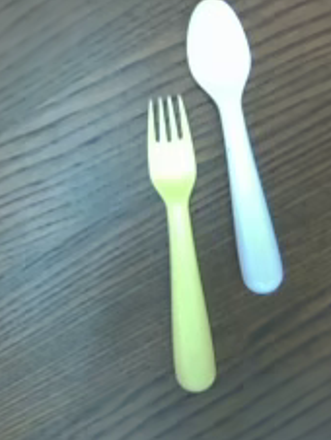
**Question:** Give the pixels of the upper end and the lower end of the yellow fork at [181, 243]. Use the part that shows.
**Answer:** [165, 98] and [197, 390]

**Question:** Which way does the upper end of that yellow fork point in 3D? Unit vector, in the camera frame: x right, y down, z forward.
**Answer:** x=-0.11, y=-0.99, z=-0.01

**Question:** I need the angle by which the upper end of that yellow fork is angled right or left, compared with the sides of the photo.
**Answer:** 6° left

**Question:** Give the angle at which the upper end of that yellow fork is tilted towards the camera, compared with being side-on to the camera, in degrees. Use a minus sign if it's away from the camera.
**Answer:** 3

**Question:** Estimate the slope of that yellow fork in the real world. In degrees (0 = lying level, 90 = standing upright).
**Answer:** 0°

